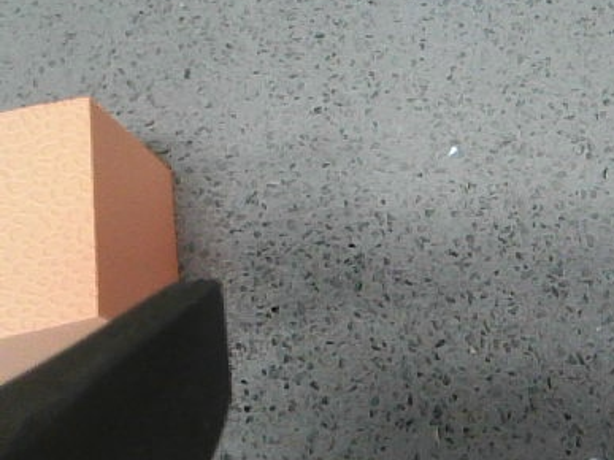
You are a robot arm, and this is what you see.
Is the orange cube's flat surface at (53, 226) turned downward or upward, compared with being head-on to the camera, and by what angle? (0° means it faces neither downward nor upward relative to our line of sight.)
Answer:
18° up
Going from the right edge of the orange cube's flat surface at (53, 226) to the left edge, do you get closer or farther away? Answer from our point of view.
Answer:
farther away
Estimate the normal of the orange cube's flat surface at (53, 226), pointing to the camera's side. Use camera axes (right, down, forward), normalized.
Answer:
[-0.17, -0.26, -0.95]
